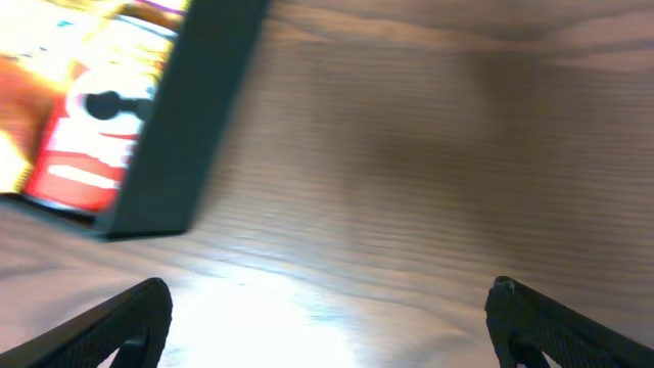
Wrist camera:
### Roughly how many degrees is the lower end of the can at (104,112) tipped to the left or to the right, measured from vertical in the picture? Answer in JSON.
{"direction": "left", "degrees": 20}

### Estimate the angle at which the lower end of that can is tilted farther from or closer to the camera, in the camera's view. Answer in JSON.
{"direction": "closer", "degrees": 6}

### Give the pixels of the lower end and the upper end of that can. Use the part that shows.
(68,211) and (141,14)

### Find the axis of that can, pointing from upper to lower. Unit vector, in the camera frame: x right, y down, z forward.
[-0.28, 0.95, -0.10]

